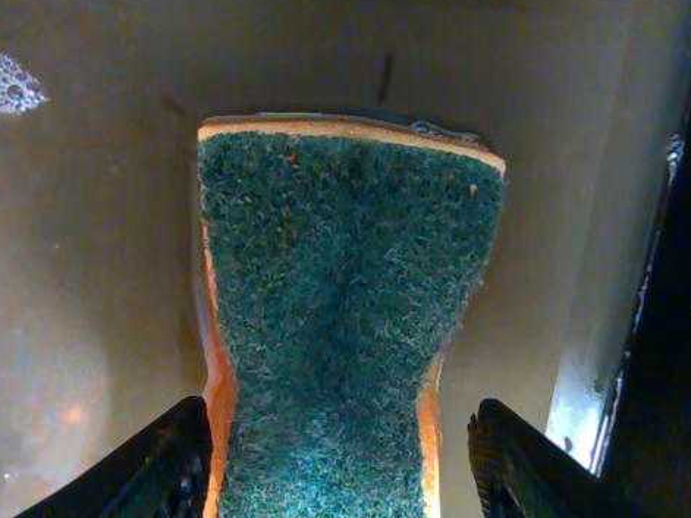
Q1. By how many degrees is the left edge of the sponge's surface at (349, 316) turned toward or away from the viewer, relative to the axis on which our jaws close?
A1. toward by 4 degrees

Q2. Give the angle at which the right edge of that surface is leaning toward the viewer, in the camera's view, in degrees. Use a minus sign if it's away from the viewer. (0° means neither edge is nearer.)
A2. -5

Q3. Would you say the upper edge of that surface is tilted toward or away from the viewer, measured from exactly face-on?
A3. toward

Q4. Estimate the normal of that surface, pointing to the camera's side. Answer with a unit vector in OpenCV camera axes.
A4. (0.07, 0.19, -0.98)

